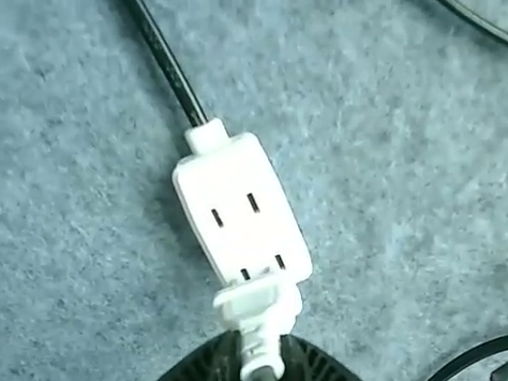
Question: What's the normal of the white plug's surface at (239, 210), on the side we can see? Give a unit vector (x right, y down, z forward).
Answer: [-0.01, 0.10, -1.00]

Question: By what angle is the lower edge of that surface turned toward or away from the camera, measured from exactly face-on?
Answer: 8° away from the camera

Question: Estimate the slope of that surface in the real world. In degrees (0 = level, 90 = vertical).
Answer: 10°

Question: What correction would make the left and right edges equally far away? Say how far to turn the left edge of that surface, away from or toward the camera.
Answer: turn it 2° toward the camera

